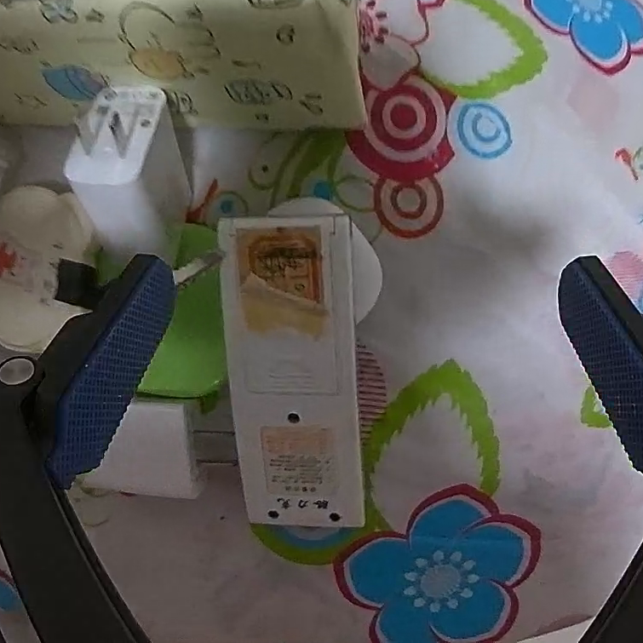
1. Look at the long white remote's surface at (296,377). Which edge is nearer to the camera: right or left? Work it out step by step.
Normal (right, down, forward): [-0.12, 0.25, -0.96]
Result: right
